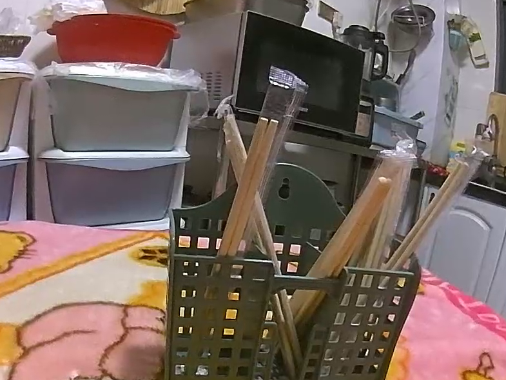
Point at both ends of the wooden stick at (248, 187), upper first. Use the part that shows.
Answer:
(269, 118) and (226, 257)
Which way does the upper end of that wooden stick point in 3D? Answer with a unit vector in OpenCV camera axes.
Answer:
x=0.29, y=-0.90, z=-0.33
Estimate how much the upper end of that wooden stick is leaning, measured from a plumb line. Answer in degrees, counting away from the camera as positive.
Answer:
-12
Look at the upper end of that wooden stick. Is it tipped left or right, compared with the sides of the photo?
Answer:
right
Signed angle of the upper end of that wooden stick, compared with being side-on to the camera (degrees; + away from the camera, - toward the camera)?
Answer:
-20
